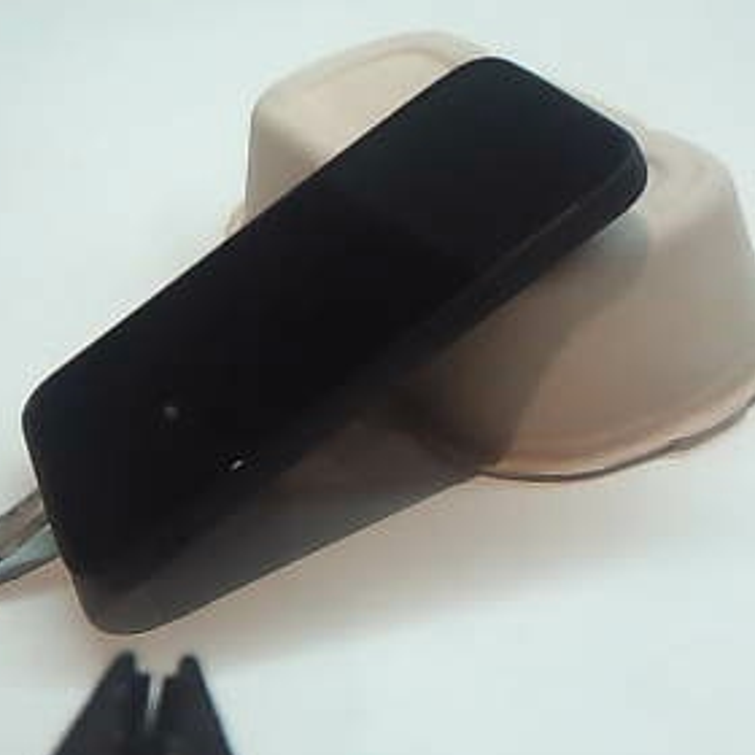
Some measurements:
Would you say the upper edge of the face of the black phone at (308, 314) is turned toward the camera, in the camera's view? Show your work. Normal (right, down, forward): x=-0.41, y=-0.56, z=-0.72
Result: No.
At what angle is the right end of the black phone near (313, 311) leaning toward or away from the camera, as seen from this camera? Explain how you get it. Ends: right (595, 92); left (29, 533)
Axis, left to right (right, down, forward): x=0.79, y=-0.62, z=0.03
Result: Away from the camera by 1°.
